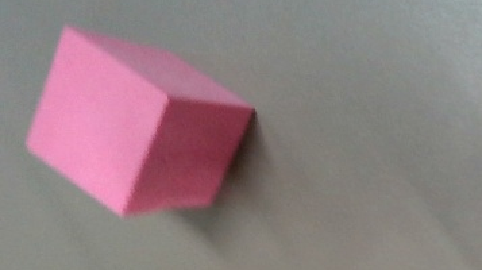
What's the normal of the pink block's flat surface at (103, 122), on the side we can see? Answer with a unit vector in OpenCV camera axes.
(-0.57, -0.03, -0.82)
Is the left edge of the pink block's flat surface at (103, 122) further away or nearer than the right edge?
further away
